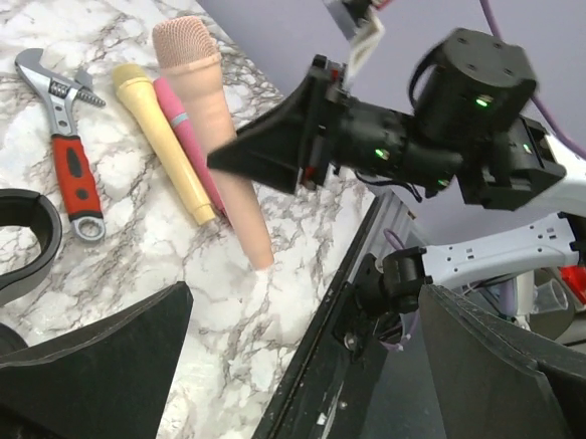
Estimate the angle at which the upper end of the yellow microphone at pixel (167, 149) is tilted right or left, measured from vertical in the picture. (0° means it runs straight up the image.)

Left by 29 deg.

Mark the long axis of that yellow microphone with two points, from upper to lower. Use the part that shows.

(120, 65) and (208, 221)

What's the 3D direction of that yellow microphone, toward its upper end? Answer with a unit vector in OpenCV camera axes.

x=-0.49, y=-0.87, z=0.06

